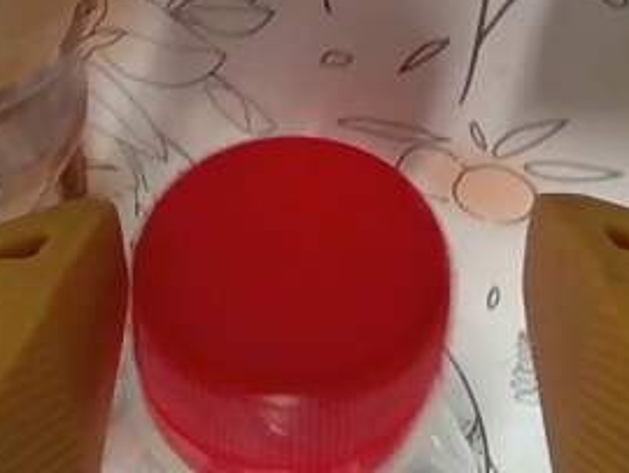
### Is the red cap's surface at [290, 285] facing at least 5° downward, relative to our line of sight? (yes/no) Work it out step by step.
Normal (right, down, forward): x=-0.07, y=-0.43, z=-0.90
Result: no

